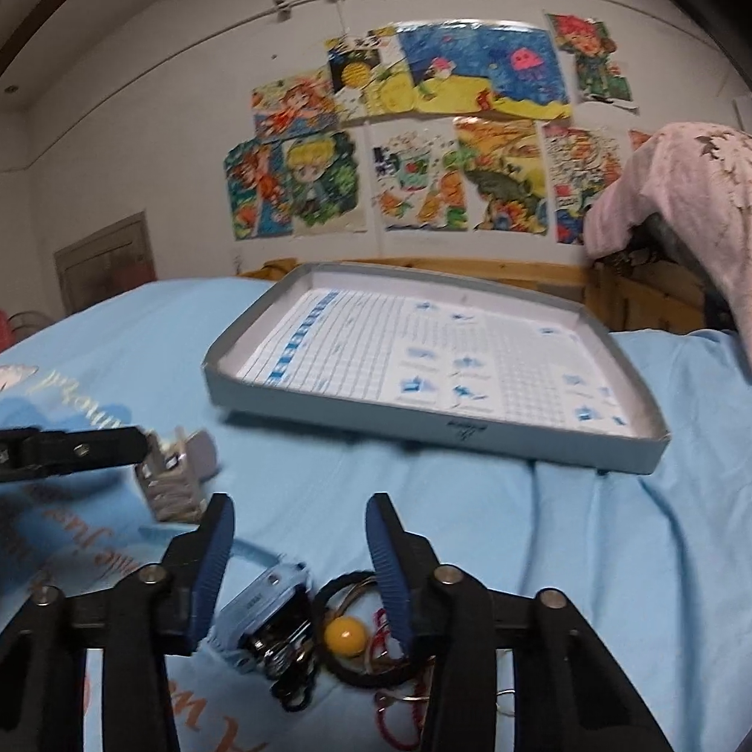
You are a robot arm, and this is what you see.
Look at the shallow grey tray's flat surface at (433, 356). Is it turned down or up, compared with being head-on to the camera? Up
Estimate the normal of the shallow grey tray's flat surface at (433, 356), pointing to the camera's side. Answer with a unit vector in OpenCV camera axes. x=0.03, y=-0.80, z=-0.60
